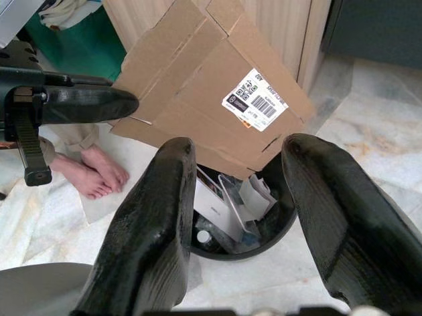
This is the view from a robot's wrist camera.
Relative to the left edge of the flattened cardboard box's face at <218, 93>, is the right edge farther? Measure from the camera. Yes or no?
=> yes
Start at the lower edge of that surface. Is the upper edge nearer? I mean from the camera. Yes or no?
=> yes
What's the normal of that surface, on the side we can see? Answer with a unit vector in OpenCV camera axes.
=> (0.39, 0.75, -0.54)
